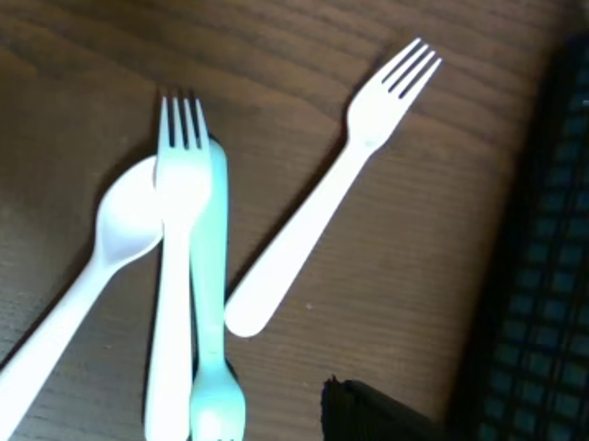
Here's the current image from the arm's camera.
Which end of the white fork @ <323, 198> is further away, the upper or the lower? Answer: upper
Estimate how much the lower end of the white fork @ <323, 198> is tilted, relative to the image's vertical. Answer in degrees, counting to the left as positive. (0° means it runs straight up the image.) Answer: 33
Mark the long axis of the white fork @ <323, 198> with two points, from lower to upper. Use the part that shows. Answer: <236, 334> and <424, 41>
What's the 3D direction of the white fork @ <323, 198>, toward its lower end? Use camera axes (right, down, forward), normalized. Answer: x=-0.49, y=0.83, z=-0.27
